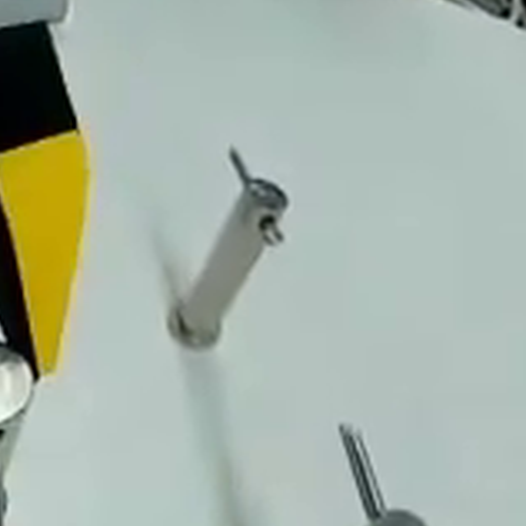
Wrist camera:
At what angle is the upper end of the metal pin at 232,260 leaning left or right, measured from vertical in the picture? right by 30 degrees
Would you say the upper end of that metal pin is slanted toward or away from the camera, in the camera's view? toward
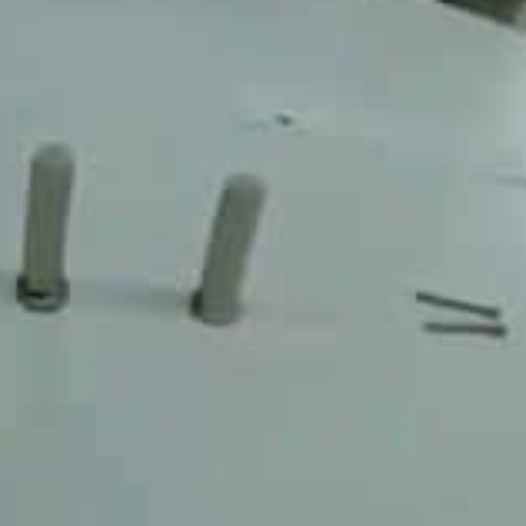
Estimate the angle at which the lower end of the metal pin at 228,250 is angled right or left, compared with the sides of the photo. left by 13 degrees
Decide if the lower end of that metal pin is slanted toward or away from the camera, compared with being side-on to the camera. away
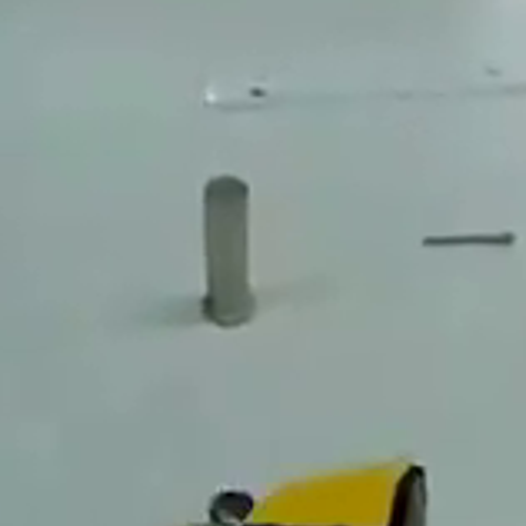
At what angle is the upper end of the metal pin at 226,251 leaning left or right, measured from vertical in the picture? left by 1 degree
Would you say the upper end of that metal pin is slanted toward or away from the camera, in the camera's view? toward
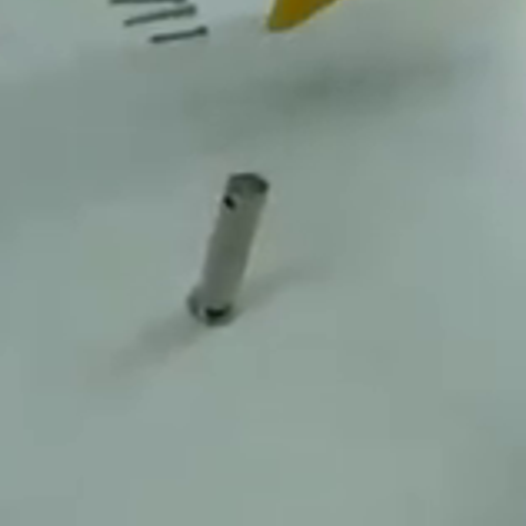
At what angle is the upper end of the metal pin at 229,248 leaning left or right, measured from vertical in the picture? right by 16 degrees
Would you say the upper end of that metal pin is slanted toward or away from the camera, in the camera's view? toward
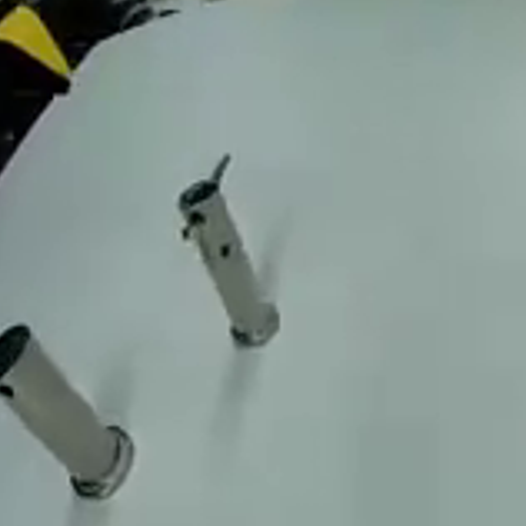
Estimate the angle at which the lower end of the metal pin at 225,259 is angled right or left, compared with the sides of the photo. right by 25 degrees
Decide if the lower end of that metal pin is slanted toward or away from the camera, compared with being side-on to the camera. away
